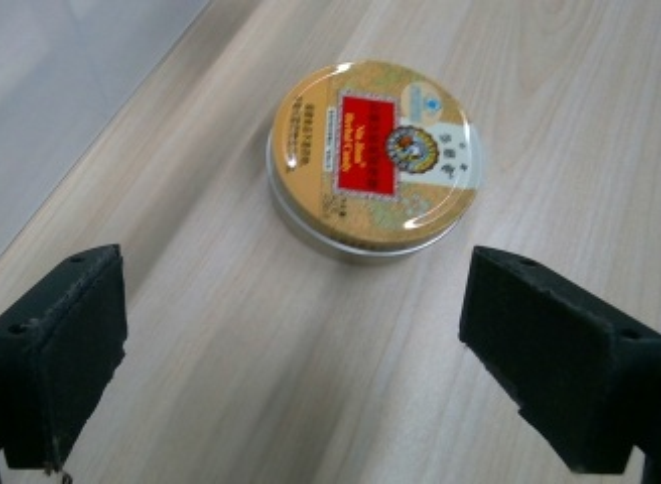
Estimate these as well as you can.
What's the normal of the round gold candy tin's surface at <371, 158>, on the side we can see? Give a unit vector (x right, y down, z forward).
[0.19, -0.35, -0.92]

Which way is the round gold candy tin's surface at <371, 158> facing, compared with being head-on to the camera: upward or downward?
Upward

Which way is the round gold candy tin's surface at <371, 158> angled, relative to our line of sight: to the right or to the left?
To the right

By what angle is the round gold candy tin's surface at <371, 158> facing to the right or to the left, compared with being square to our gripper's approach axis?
To the right by 3°

